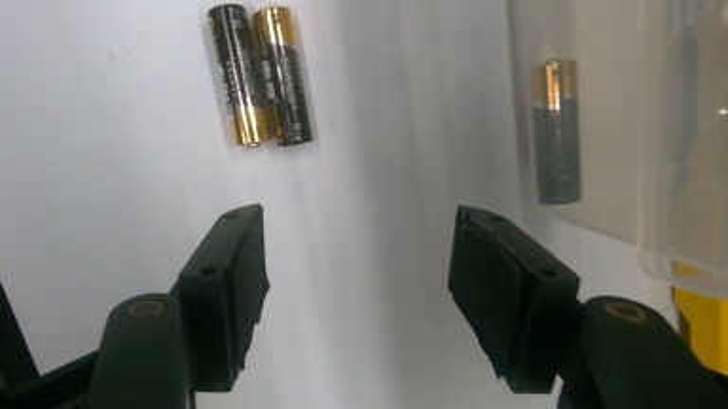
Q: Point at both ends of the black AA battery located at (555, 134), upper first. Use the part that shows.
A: (553, 60) and (558, 204)
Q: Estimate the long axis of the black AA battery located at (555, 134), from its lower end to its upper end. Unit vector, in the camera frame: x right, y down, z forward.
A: [-0.14, -0.98, -0.18]
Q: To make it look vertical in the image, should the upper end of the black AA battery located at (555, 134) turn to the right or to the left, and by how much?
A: Turn it 2 deg right.
